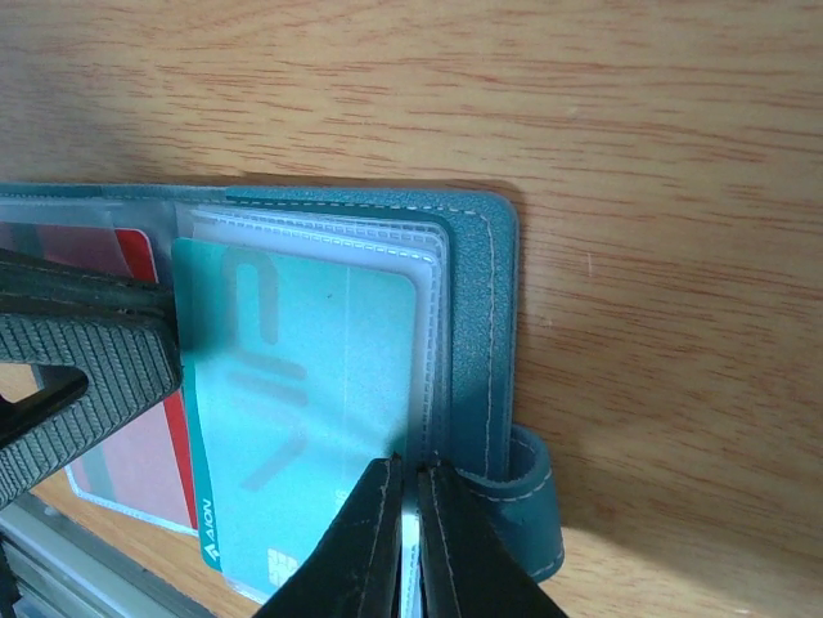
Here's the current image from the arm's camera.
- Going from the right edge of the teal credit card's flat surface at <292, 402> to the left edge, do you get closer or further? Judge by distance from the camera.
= further
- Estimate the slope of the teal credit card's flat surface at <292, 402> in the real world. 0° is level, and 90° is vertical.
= 6 degrees
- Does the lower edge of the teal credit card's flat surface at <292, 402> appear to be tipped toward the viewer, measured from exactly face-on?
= no
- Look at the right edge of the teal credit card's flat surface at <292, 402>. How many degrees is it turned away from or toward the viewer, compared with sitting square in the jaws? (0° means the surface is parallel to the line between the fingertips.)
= 24 degrees toward
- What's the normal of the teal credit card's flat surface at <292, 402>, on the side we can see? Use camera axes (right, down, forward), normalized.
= [-0.41, 0.26, -0.87]
